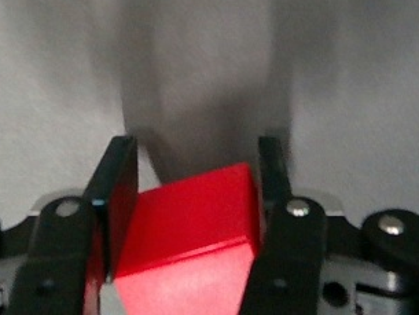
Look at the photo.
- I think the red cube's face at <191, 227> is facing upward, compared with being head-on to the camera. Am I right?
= Yep
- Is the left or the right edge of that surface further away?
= Left
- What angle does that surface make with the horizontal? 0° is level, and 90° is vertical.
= 86 degrees
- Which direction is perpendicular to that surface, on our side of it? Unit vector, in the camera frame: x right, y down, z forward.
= [-0.26, -0.78, -0.56]
